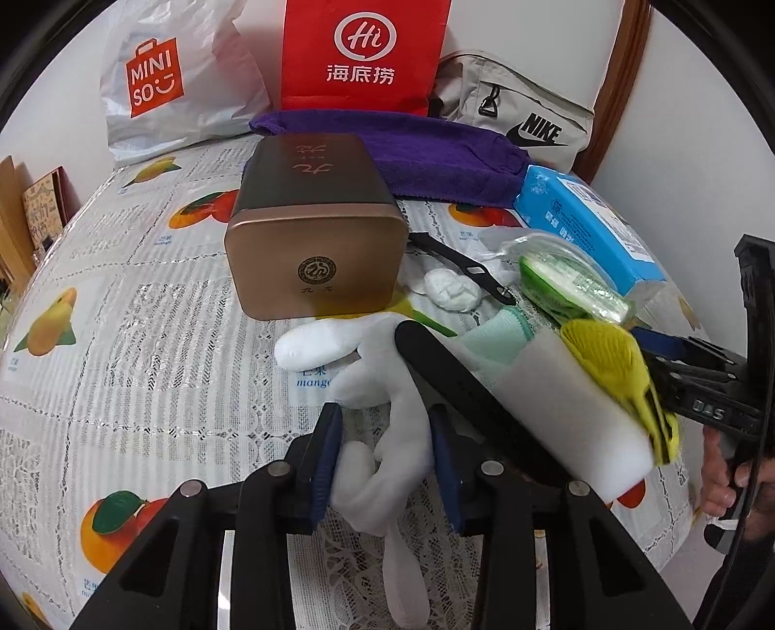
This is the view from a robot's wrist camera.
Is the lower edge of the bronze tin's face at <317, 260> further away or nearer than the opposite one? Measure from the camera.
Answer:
further away
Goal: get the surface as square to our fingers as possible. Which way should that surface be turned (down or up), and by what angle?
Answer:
turn it 39° up
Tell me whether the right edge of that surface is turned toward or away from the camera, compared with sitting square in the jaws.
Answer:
away from the camera
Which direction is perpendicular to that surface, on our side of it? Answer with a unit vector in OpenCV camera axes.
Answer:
x=0.25, y=0.75, z=-0.62
